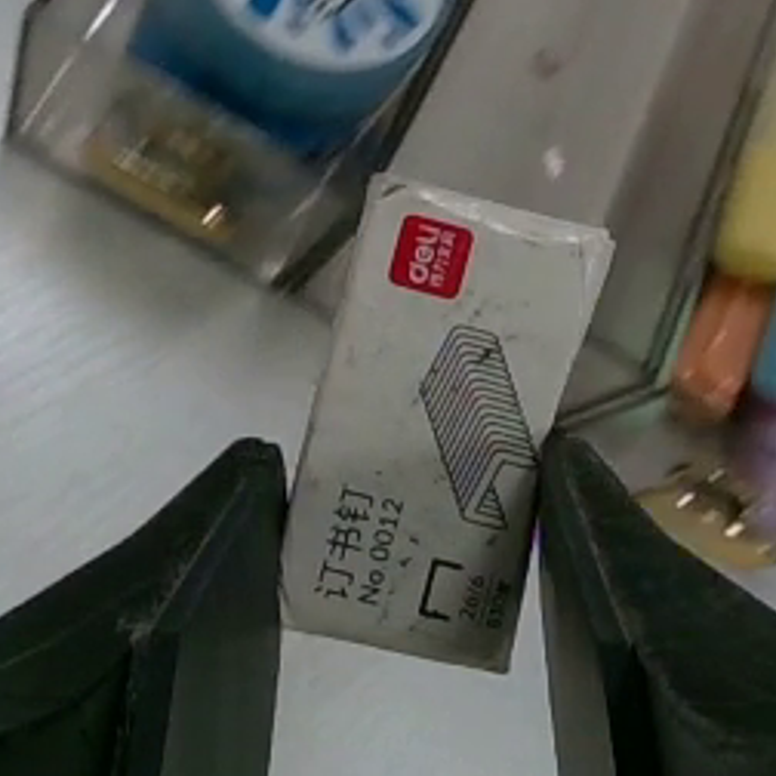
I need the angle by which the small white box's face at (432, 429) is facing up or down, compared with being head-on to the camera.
7 degrees down
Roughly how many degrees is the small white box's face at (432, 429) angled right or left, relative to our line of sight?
2 degrees right
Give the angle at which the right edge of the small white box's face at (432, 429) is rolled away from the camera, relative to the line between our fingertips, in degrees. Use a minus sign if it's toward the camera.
4
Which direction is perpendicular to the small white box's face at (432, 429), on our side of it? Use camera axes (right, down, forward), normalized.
x=0.00, y=0.09, z=-1.00
